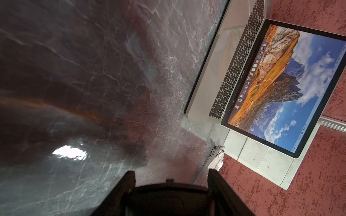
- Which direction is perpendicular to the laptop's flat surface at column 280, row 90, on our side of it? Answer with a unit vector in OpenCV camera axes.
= x=-0.26, y=-0.02, z=-0.97
